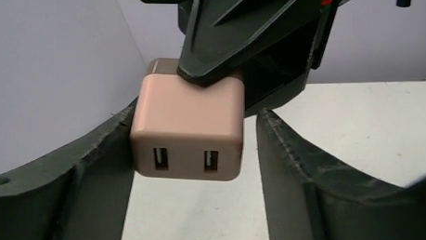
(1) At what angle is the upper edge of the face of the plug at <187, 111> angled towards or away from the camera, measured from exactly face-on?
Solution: 39° away from the camera
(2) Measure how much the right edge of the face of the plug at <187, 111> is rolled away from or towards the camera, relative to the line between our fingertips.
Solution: 1° away from the camera
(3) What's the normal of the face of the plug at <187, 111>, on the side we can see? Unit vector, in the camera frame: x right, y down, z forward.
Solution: x=0.02, y=-0.60, z=-0.80
